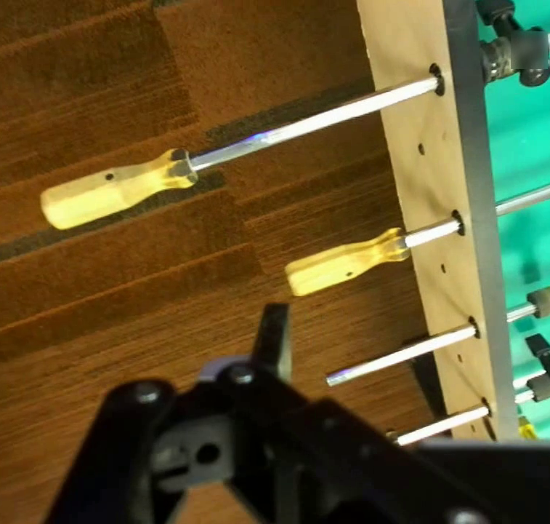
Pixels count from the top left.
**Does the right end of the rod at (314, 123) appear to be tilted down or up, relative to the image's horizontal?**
up

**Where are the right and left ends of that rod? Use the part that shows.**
(439, 79) and (191, 166)

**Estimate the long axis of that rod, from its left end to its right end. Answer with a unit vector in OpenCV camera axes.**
x=0.94, y=-0.35, z=-0.01

